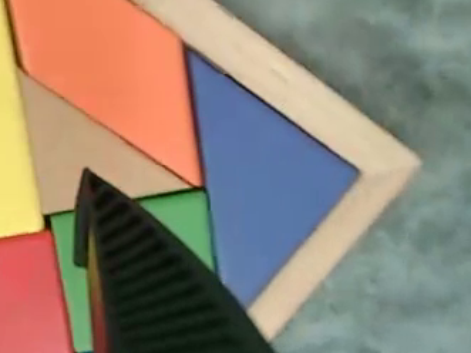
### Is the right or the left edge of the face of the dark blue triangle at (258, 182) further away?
The right edge

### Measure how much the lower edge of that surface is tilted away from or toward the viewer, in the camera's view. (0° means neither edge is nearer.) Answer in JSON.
{"direction": "away", "degrees": 22}

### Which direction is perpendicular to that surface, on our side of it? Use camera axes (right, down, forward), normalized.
(0.29, 0.35, -0.89)

